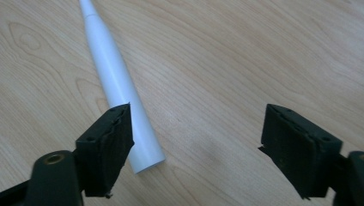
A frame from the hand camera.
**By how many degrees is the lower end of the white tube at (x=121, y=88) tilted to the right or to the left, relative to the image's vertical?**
25 degrees right

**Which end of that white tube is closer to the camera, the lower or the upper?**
lower

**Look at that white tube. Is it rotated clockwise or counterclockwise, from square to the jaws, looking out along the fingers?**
CCW

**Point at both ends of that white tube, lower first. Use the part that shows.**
(x=157, y=163) and (x=80, y=0)

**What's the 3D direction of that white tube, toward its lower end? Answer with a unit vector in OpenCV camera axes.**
(0.47, 0.83, -0.28)

